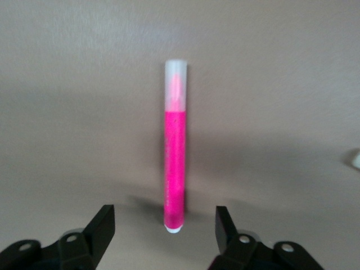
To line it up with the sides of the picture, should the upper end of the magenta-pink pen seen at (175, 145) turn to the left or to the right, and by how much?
Turn it left by 1 degree.
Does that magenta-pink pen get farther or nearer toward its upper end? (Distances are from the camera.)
Nearer.
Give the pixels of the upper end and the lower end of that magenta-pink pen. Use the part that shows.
(177, 59) and (173, 233)
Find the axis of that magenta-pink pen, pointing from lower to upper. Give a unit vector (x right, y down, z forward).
[0.02, -0.99, -0.17]
